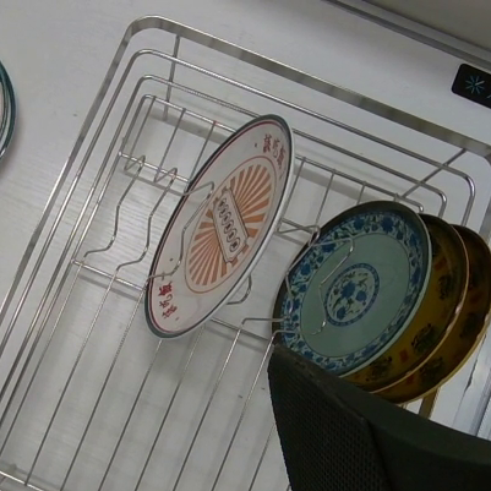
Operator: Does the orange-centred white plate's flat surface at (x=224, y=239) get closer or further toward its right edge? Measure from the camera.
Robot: Closer.
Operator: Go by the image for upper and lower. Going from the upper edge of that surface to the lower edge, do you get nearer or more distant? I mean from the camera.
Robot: Nearer.
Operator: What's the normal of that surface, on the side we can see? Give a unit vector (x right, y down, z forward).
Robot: x=-0.77, y=-0.44, z=-0.46
